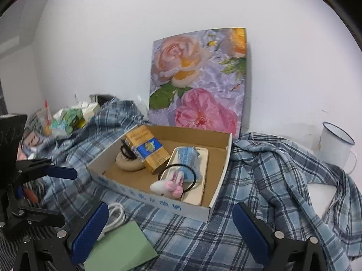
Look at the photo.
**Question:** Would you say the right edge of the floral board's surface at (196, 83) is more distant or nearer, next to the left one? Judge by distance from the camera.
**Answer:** Nearer.

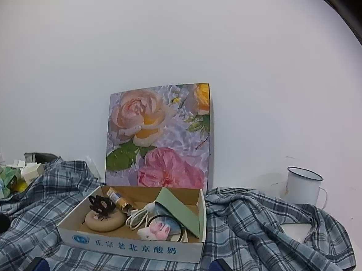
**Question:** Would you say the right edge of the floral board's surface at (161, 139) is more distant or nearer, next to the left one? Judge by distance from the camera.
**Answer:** Nearer.

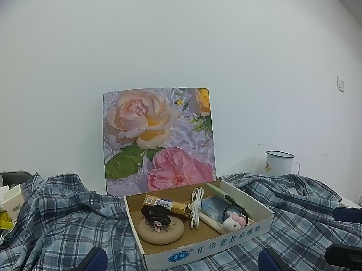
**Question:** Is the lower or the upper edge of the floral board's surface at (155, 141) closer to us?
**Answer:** Lower.

